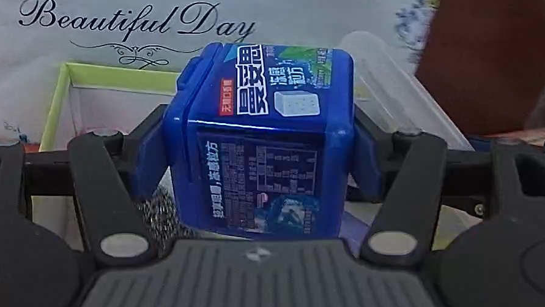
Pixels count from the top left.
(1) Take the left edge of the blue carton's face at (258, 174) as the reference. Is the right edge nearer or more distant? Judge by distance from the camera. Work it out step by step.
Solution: Normal (right, down, forward): x=-0.09, y=0.64, z=-0.76
Result: nearer
